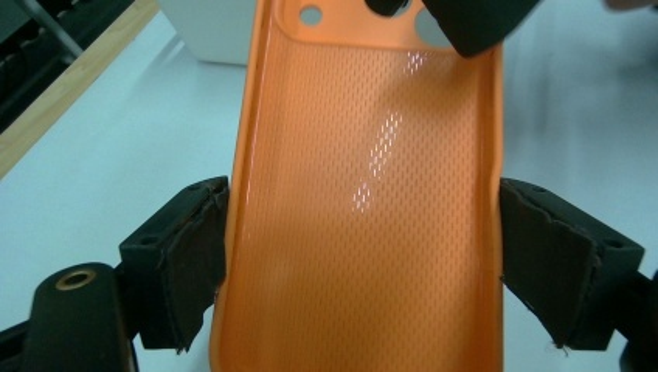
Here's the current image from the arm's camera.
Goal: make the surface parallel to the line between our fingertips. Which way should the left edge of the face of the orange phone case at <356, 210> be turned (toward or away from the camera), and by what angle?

Turn it 1° toward the camera.

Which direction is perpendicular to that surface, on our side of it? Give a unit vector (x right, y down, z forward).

[-0.01, -0.21, -0.98]

